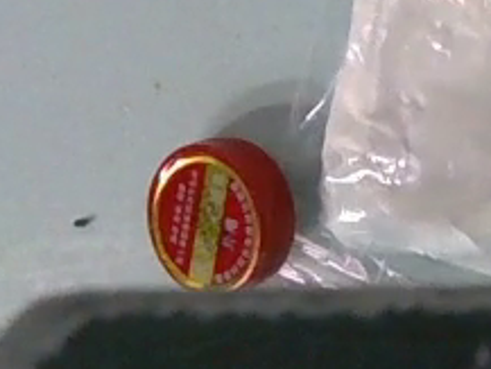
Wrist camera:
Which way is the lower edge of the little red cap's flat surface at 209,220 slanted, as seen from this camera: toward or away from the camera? Away.
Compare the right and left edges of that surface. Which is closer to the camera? Right.
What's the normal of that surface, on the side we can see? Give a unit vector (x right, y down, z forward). (-0.47, 0.19, -0.86)
